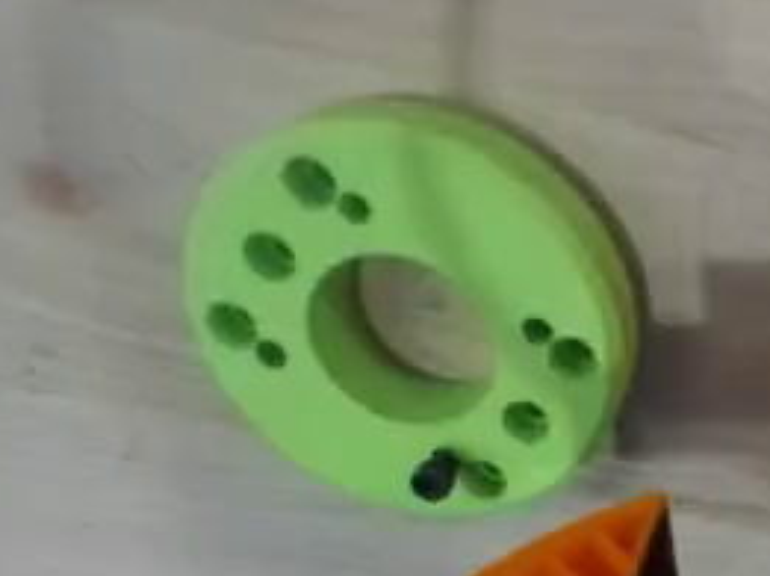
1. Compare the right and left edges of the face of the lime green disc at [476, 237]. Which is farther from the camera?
the left edge
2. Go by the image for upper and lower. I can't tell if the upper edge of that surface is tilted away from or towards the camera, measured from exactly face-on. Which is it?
towards the camera
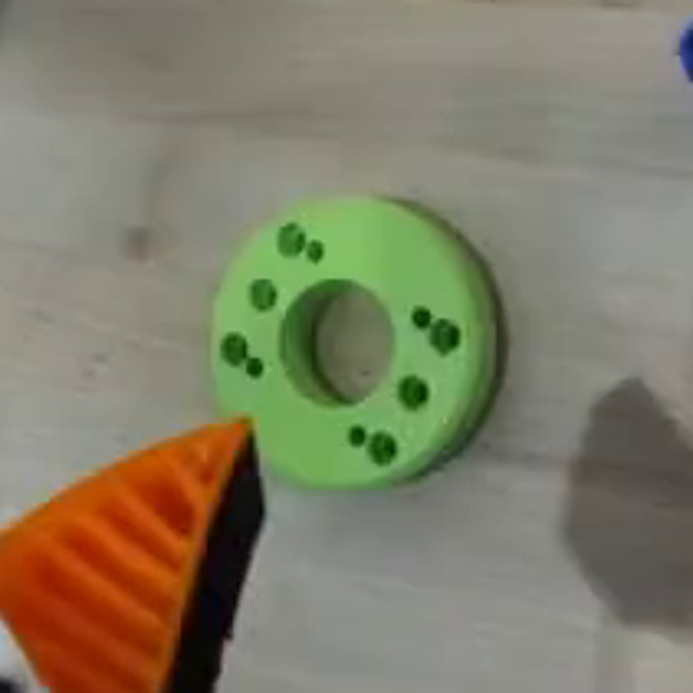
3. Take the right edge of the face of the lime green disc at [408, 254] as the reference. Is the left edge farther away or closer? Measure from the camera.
farther away
